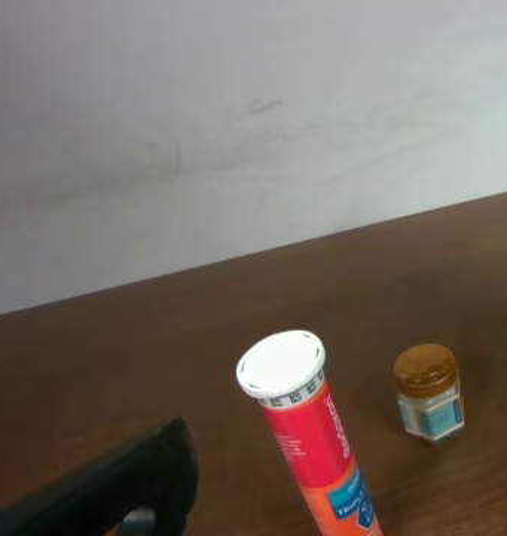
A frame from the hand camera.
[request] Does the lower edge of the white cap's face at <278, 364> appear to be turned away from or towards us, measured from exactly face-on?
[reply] towards
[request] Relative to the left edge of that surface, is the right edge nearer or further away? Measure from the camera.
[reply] nearer
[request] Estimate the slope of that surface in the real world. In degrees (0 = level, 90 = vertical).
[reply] 16°
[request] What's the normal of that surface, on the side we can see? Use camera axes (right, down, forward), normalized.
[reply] x=-0.40, y=-0.68, z=-0.61
